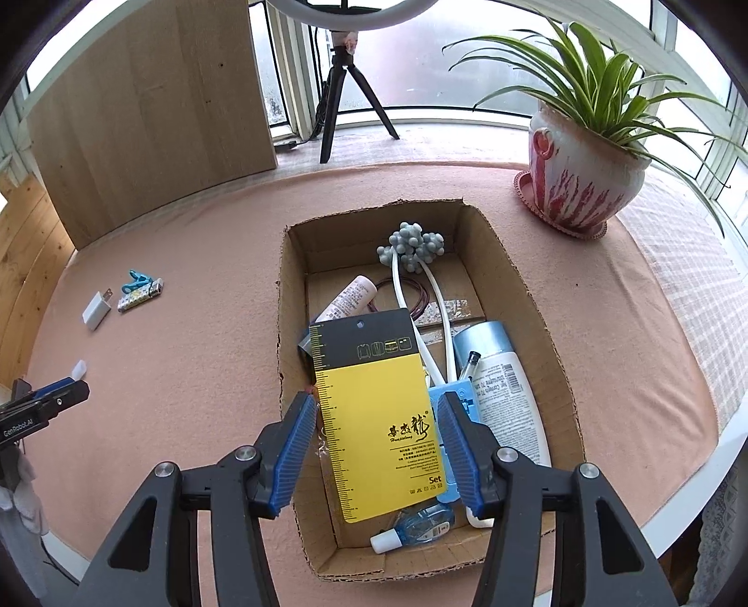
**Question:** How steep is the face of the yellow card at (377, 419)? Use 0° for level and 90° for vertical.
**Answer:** 15 degrees

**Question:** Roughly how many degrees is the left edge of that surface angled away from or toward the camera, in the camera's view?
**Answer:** toward by 6 degrees

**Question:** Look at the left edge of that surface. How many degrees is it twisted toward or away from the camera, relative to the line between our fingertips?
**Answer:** toward by 5 degrees

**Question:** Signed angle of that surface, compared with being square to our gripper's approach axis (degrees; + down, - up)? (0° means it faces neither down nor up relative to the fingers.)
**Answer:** -31

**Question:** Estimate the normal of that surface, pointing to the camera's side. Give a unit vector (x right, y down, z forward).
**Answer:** x=0.08, y=-0.34, z=-0.94

